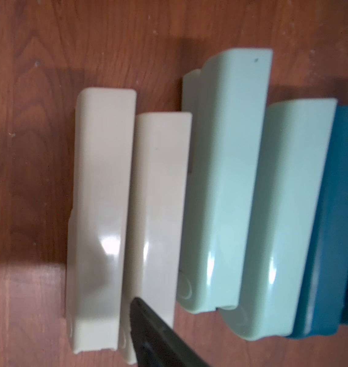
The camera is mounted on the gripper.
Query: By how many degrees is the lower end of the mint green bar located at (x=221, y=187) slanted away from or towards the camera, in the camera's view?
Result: away from the camera by 8 degrees
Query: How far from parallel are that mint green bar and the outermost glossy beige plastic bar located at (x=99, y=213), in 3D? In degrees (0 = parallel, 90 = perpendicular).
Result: 4 degrees
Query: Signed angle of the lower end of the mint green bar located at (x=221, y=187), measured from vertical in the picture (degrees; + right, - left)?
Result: -7
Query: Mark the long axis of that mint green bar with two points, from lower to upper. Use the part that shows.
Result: (x=206, y=318) and (x=237, y=47)
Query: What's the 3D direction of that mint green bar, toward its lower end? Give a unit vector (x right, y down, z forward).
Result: [-0.07, 0.99, 0.11]
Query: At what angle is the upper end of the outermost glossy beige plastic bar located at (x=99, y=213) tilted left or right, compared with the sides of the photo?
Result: right by 4 degrees
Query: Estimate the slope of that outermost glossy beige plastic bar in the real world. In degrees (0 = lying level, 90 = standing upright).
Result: 2 degrees
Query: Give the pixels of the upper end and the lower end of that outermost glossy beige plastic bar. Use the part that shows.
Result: (x=107, y=87) and (x=89, y=356)
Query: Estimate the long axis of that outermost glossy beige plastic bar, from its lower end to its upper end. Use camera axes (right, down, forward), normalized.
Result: [0.09, -1.00, -0.04]
